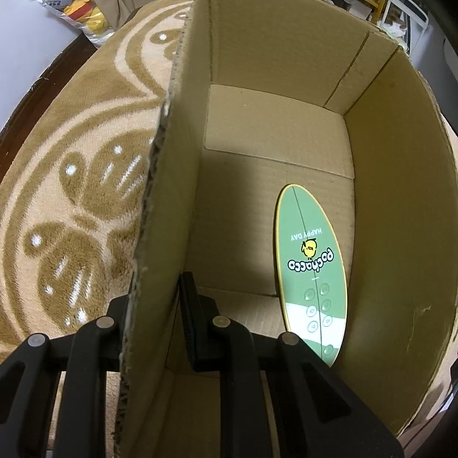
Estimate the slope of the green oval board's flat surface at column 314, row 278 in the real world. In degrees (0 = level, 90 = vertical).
1°
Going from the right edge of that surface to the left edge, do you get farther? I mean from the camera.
nope
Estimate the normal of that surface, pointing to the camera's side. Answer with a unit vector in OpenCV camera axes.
[0.12, -0.18, -0.98]
